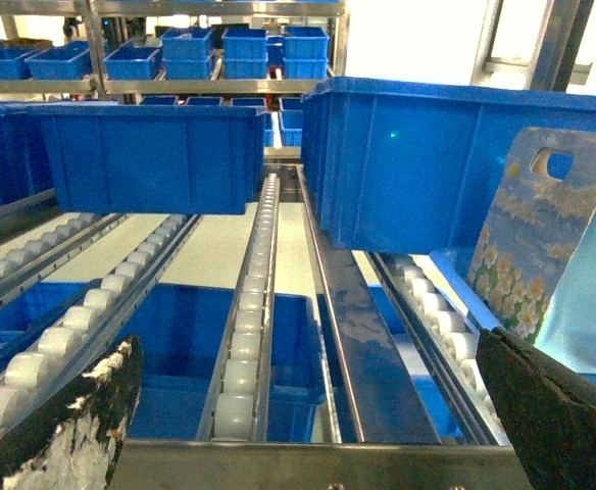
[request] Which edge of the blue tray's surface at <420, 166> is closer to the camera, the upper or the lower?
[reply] The upper edge.
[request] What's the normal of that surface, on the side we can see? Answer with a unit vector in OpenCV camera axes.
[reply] x=0.03, y=0.39, z=-0.92
